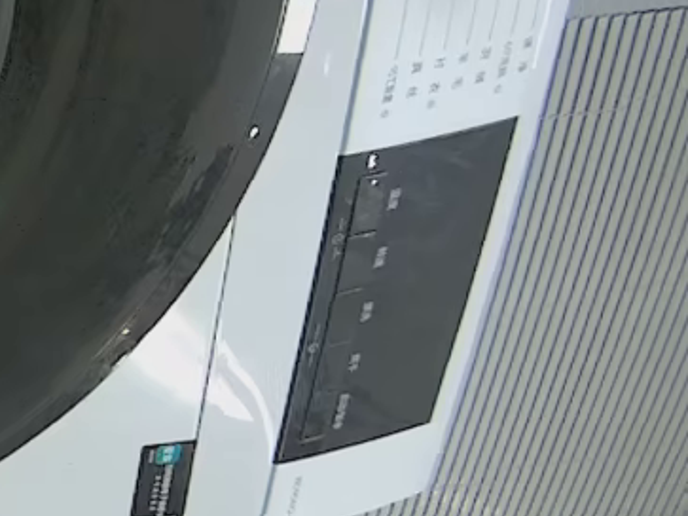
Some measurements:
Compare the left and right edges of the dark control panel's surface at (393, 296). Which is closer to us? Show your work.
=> Normal (right, down, forward): x=0.61, y=0.47, z=-0.64
Result: Left.
